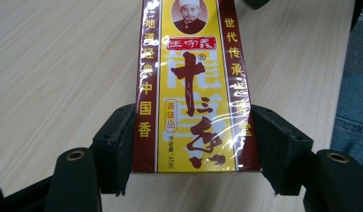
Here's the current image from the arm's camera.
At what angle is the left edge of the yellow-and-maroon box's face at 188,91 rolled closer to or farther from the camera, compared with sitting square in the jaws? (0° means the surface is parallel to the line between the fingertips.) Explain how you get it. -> Normal (right, down, forward): (0.02, -0.34, -0.94)
Line between the fingertips: (1.00, 0.00, 0.03)
Result: 0°
